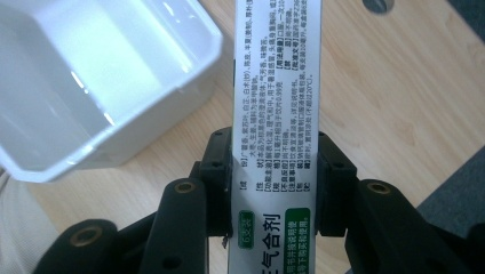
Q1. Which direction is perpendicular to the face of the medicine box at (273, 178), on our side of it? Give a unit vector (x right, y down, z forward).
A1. (-0.02, -0.05, -1.00)

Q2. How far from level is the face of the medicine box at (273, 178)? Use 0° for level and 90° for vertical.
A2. 8 degrees

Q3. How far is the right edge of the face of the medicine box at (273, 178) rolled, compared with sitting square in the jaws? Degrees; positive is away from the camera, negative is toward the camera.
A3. -1

